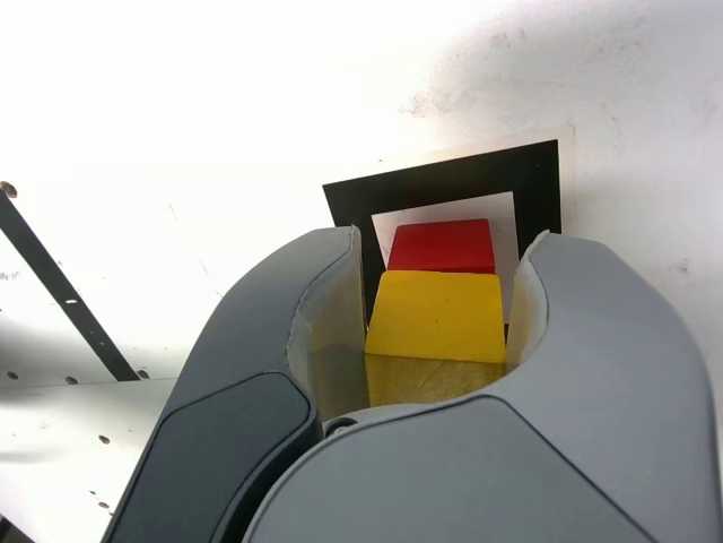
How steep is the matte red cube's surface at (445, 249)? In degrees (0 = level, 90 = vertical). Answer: 88°.
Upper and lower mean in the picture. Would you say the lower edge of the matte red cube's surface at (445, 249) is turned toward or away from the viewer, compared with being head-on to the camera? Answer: Toward the viewer.
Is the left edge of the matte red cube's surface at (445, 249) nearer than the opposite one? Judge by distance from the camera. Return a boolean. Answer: False
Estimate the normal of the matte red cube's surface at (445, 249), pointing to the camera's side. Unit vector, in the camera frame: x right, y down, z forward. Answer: [-0.17, -0.86, -0.49]
